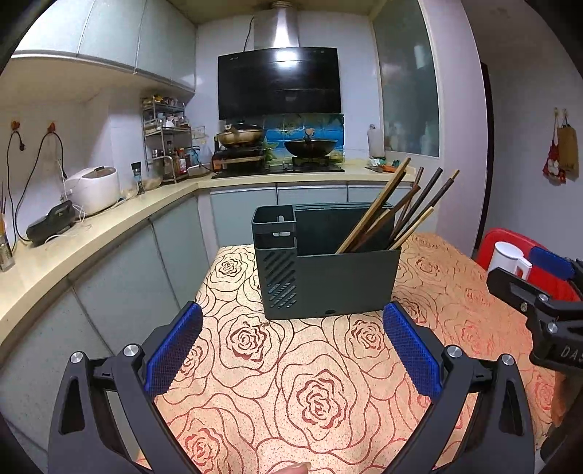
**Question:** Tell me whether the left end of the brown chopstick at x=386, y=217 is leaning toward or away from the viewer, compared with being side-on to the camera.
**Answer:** away

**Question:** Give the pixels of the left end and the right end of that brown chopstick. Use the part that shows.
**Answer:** x=352, y=248 and x=419, y=185

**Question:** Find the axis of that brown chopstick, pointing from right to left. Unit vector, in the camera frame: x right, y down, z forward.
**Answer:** [-0.54, 0.62, 0.57]

